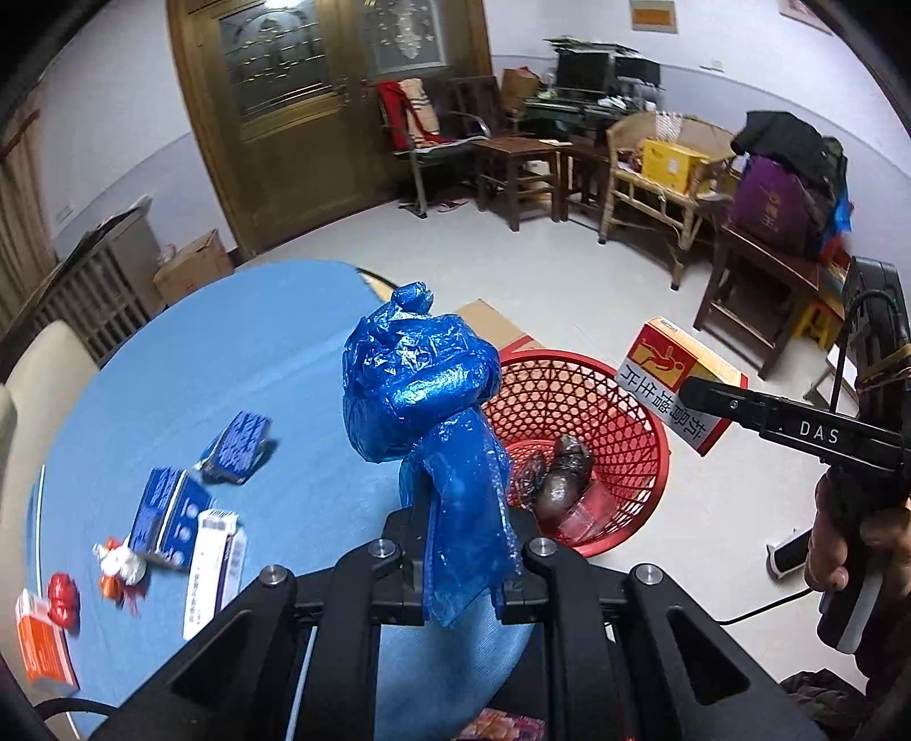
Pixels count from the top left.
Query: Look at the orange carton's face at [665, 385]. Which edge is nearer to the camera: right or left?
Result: right
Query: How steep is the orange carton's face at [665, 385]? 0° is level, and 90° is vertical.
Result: 67°
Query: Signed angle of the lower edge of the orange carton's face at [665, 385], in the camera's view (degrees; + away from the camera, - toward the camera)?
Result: 15
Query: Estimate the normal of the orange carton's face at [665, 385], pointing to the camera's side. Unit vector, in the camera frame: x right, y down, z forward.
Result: x=-0.77, y=0.22, z=-0.60
